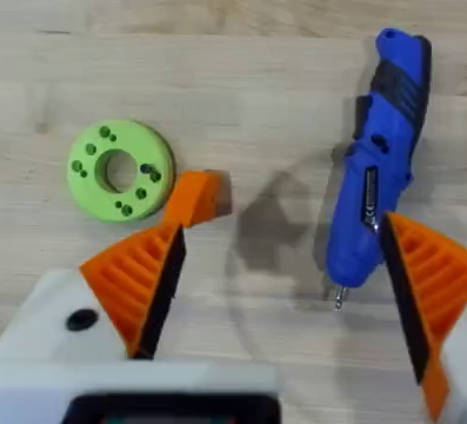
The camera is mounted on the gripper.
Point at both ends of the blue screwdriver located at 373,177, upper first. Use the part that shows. 417,33 and 333,309
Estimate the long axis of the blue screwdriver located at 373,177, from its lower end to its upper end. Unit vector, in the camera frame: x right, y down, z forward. (0.29, -0.96, -0.05)
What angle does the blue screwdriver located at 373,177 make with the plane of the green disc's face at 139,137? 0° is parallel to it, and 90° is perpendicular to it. 3 degrees
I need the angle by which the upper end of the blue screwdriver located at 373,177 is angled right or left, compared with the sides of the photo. Right by 17 degrees
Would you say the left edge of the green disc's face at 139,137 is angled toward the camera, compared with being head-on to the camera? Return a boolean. False
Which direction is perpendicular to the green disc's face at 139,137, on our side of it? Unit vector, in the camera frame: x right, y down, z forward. (-0.17, 0.06, -0.98)
